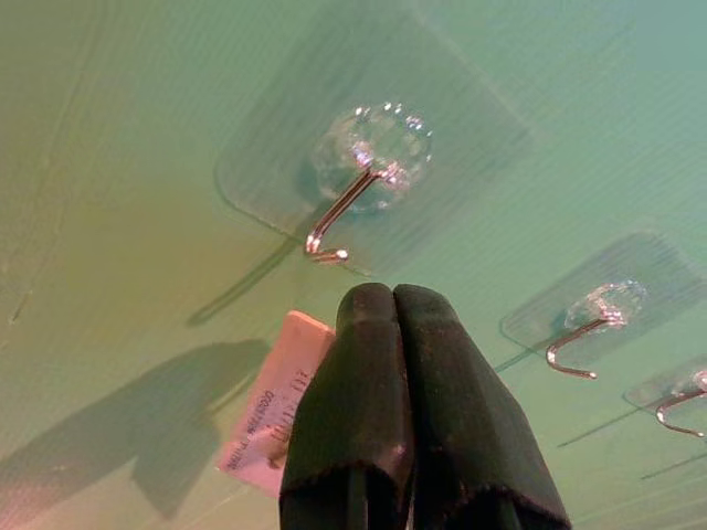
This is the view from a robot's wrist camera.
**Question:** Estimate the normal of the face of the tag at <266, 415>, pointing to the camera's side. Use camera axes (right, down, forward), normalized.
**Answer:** (-0.45, 0.09, -0.89)

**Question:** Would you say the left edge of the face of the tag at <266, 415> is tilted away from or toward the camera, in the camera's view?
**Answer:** away

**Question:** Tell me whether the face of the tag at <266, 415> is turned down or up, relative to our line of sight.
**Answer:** down

